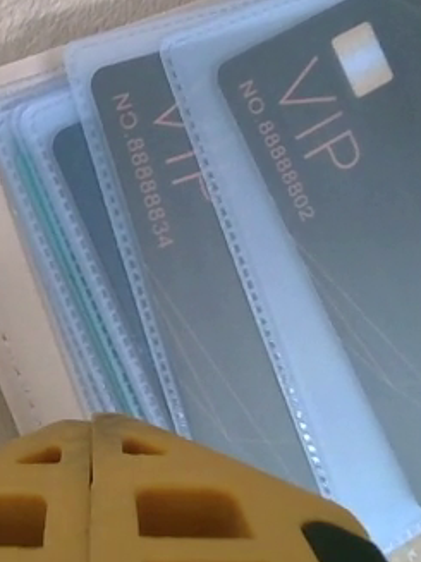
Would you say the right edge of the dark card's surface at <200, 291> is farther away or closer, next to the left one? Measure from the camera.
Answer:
farther away
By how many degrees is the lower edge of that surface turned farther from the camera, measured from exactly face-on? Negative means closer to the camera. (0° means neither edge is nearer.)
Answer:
8
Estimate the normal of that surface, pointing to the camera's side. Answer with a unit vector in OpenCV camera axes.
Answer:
(0.35, 0.11, -0.93)
